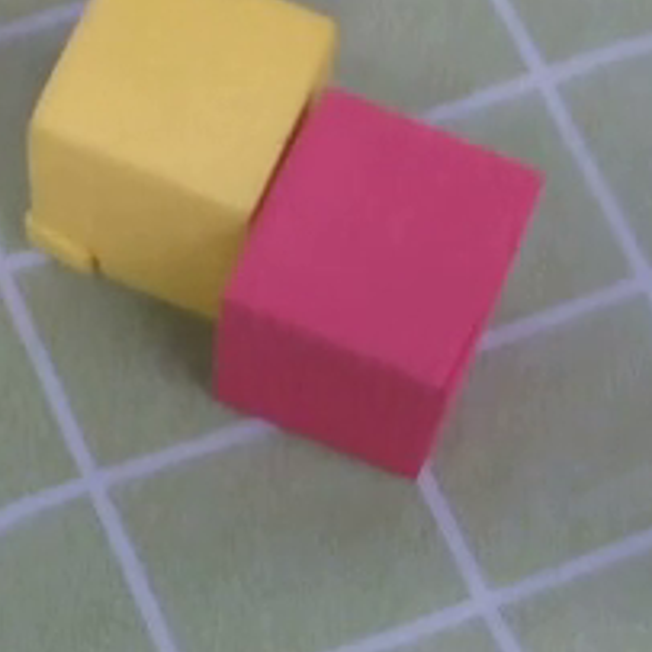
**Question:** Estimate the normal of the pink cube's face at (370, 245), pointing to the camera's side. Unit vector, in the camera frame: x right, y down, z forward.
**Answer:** x=0.08, y=-0.43, z=-0.90

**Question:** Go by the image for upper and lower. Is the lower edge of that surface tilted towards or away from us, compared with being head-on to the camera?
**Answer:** Towards us.

